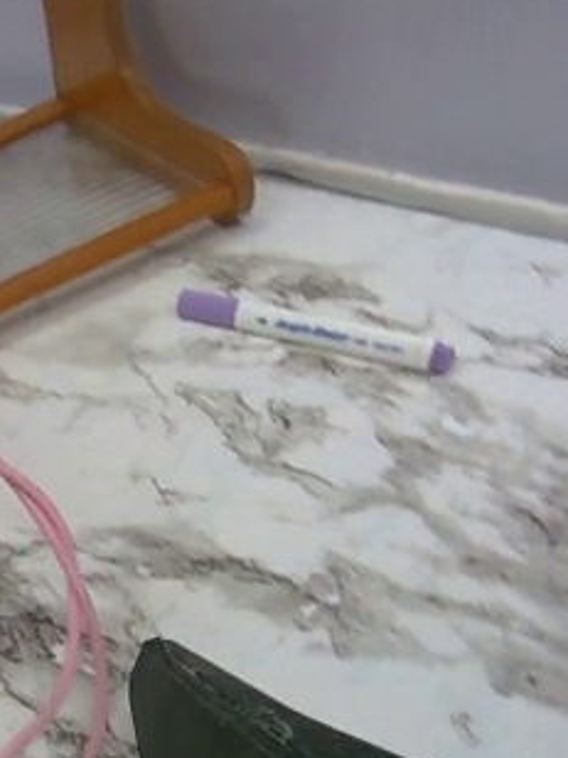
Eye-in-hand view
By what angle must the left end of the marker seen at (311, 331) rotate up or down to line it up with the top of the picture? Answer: turn it down by 12°
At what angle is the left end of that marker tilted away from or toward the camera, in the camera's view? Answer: away by 20°
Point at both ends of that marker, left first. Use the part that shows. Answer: (178, 302) and (455, 362)
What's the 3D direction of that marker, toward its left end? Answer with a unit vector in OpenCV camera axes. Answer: x=-0.90, y=-0.27, z=0.34
